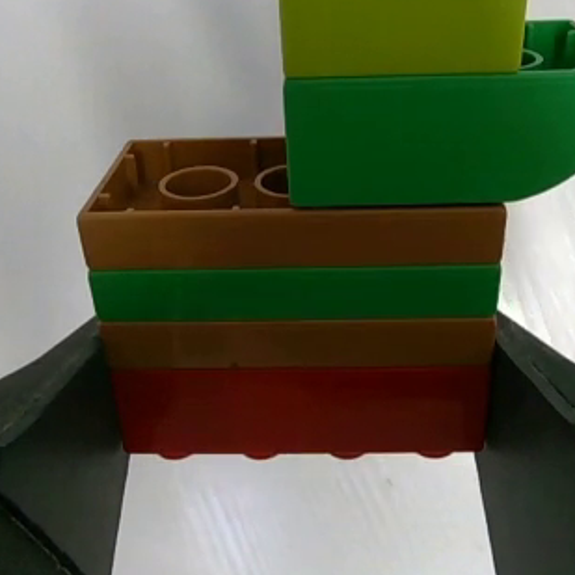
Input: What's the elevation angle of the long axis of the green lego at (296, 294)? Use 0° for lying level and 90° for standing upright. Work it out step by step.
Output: Ends: right (500, 294); left (89, 294)
Axis, left to right (right, down, forward): [1.00, 0.00, -0.08]
Up: [-0.11, 0.21, -0.97]
Result: 2°
